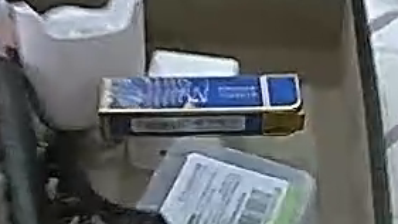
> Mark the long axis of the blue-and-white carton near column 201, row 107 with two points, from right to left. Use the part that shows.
column 305, row 105 and column 98, row 107
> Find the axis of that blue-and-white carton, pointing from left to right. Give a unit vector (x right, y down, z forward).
(1.00, 0.00, 0.05)
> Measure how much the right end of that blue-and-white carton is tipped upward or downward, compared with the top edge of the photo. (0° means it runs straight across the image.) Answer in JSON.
{"direction": "up", "degrees": 1}
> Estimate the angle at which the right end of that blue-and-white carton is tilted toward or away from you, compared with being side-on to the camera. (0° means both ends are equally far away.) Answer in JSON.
{"direction": "away", "degrees": 3}
